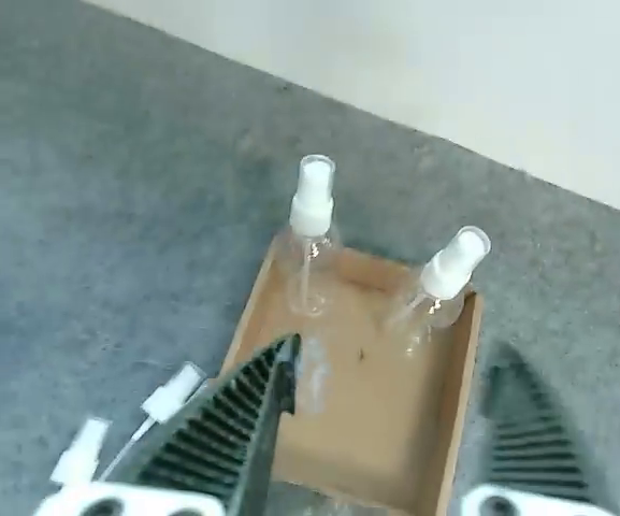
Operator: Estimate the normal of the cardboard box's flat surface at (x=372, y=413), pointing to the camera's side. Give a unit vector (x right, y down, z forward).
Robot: x=-0.01, y=-0.43, z=-0.90
